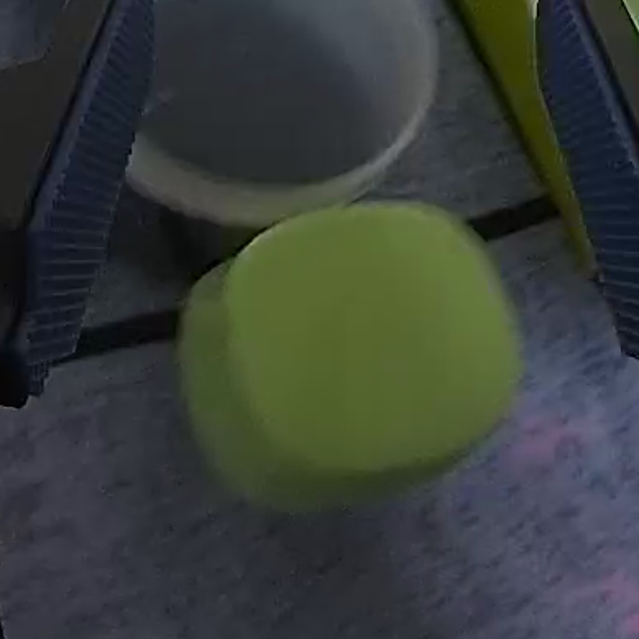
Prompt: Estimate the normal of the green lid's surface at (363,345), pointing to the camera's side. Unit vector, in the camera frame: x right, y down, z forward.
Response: [0.24, -0.25, -0.94]

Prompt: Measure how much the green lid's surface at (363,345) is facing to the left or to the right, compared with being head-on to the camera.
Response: right by 16 degrees

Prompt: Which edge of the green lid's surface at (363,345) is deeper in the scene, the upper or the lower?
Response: upper

